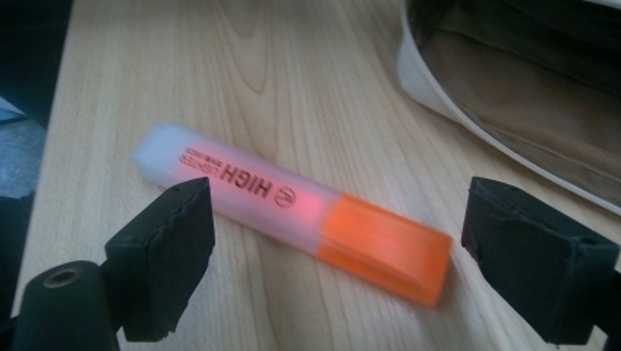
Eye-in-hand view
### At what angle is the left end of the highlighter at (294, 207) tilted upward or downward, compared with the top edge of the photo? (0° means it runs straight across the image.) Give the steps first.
Ends: left (144, 134); right (445, 280)
Result: up by 26°

